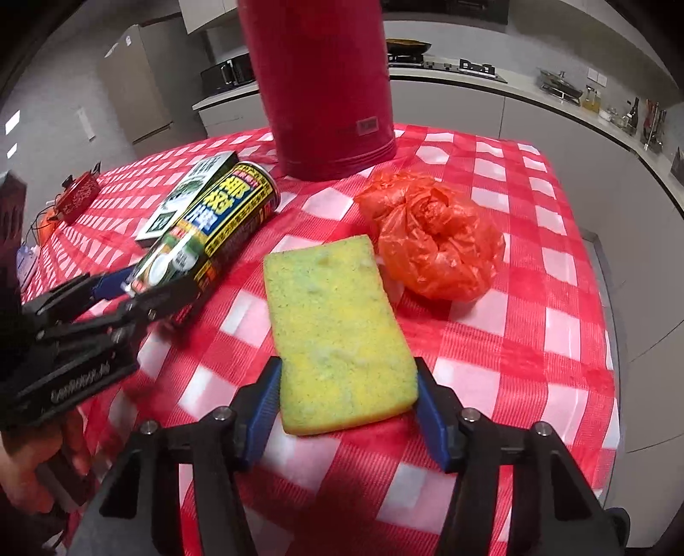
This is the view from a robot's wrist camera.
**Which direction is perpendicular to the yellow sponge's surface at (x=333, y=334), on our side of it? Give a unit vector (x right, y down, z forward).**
(-0.17, -0.60, -0.78)

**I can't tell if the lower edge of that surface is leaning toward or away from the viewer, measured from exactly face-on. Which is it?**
Toward.

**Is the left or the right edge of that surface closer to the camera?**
Right.

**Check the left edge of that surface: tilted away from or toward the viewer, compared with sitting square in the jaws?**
Away.

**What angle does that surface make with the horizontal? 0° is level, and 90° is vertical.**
1 degree.

